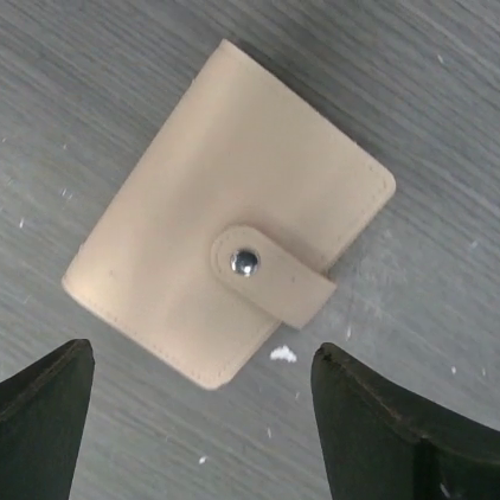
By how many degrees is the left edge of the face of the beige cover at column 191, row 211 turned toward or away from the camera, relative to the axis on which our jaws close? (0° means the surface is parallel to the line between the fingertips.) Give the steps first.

Normal (right, down, forward): x=0.00, y=0.23, z=-0.97
Line between the fingertips: x=1.00, y=0.00, z=0.08
Result: Away by 4 degrees

